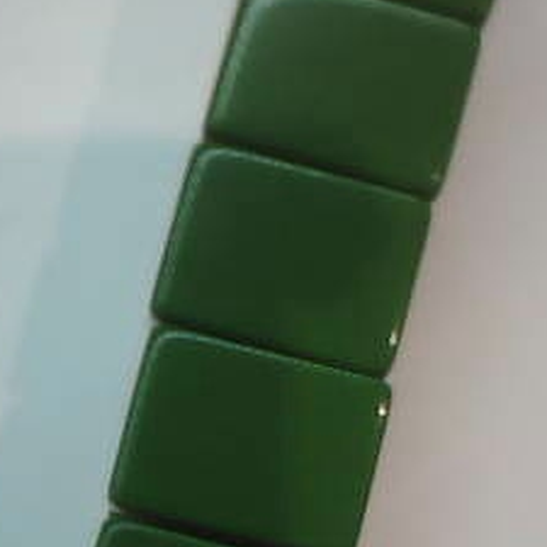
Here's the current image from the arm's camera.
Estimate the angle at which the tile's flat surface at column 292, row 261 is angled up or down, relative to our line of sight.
Up by 18 degrees.

